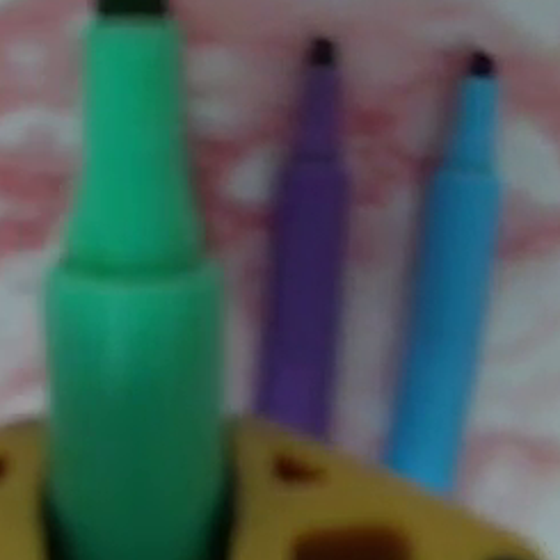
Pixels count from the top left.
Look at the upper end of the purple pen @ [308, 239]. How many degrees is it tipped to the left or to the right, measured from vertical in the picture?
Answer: 5 deg to the right
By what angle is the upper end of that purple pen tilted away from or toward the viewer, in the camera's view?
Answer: 8 deg away from the viewer
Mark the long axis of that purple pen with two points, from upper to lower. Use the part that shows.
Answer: [323, 37] and [288, 437]
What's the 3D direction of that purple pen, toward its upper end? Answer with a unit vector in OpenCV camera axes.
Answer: x=0.08, y=-0.99, z=0.08
